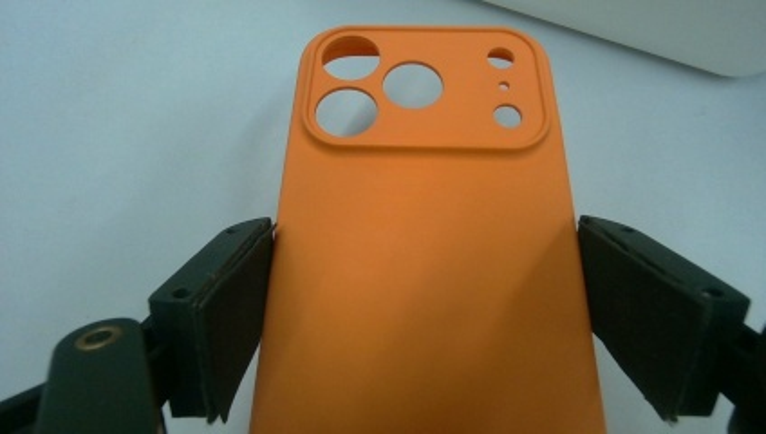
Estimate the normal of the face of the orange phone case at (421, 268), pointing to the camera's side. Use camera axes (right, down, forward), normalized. [-0.02, -0.34, -0.94]
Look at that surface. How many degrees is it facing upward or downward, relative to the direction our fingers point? Up by 37°
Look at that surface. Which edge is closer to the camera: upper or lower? Lower
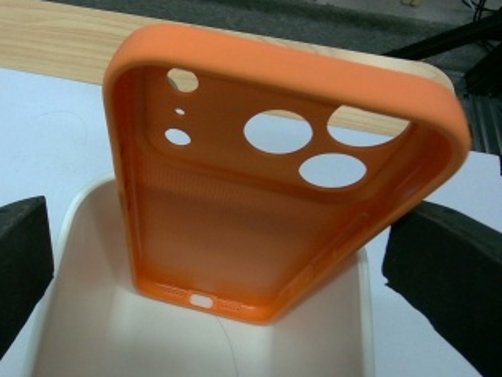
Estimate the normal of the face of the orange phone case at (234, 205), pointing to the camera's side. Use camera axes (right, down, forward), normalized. [-0.11, 0.78, -0.61]
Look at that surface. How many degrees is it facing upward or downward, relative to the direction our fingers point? Down by 35°
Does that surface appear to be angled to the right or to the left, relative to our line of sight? Left
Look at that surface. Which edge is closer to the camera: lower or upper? Upper
